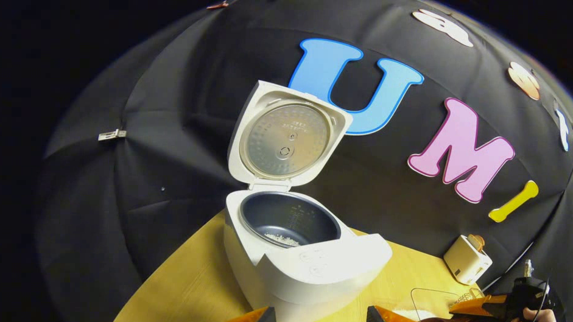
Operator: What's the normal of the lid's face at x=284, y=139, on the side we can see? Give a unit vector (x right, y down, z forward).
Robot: x=0.41, y=0.44, z=-0.80
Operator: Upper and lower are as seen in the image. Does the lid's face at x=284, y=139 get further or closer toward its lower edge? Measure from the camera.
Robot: further
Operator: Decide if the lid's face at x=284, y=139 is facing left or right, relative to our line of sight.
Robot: right
